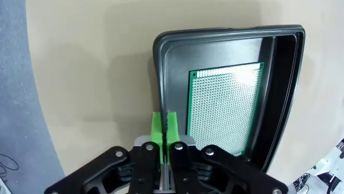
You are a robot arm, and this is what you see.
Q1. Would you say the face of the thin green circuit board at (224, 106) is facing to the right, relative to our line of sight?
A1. Yep

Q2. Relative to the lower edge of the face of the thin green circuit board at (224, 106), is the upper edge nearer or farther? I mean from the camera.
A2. Nearer

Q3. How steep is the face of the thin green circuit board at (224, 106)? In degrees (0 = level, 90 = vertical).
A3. 3 degrees

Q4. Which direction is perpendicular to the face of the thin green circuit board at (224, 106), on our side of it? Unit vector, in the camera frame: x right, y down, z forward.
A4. (0.30, 0.47, -0.83)

